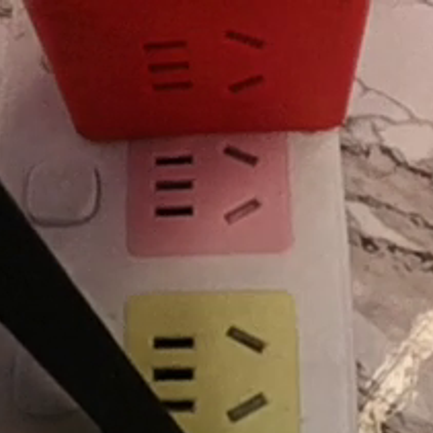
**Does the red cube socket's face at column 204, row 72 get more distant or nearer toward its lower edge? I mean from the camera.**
More distant.

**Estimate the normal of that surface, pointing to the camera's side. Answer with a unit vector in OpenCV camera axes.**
[0.05, 0.89, -0.45]

